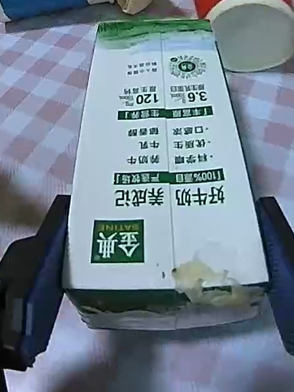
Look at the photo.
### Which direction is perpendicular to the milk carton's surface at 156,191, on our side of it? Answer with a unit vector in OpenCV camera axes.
x=-0.05, y=-0.54, z=-0.84

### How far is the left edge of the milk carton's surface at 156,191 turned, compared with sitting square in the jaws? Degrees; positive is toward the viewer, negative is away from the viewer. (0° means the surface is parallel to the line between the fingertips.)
-1

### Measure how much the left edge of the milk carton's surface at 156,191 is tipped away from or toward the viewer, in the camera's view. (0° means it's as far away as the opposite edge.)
Away by 2°

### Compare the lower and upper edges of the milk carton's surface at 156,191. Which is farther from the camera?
Upper

